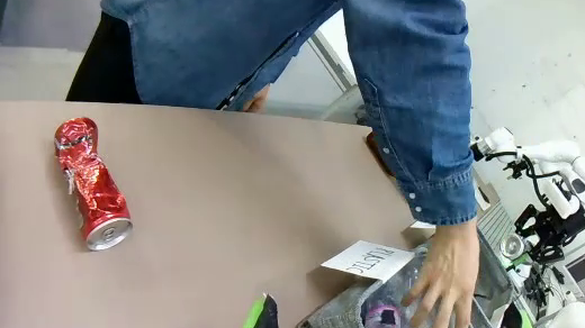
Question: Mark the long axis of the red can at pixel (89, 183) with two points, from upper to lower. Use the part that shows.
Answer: (68, 120) and (115, 245)

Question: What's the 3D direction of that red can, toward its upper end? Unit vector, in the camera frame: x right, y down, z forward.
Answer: [-0.51, -0.81, 0.30]

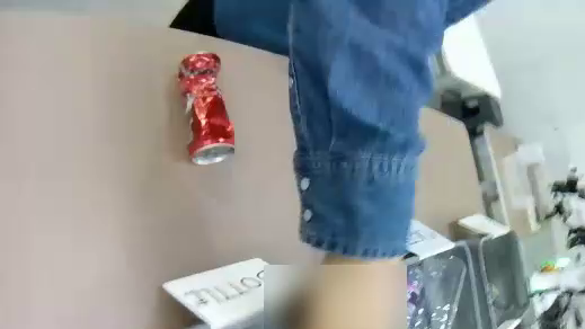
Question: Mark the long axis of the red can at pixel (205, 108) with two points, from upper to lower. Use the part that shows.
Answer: (195, 53) and (216, 162)

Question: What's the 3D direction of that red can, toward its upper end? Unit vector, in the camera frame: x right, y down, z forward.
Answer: [-0.26, -0.94, 0.24]

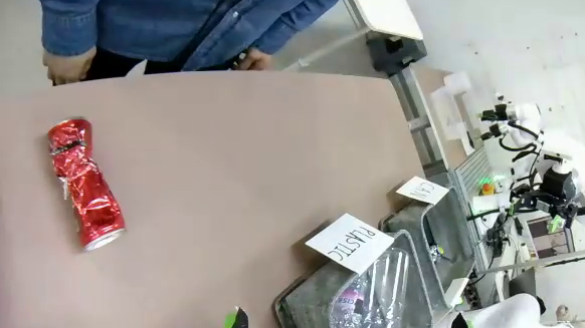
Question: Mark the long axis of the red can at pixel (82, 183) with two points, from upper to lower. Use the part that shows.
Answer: (62, 121) and (107, 243)

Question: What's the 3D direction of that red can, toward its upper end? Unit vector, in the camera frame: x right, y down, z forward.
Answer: [-0.43, -0.89, 0.12]

